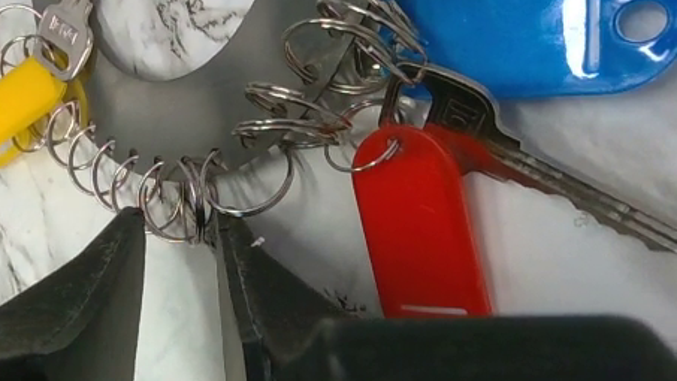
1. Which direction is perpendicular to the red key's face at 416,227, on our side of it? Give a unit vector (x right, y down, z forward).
(-0.47, 0.23, -0.85)
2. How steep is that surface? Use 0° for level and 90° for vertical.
6 deg
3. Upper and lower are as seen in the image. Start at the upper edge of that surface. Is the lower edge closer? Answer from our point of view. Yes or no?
No
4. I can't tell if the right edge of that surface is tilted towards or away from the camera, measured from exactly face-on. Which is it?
Towards
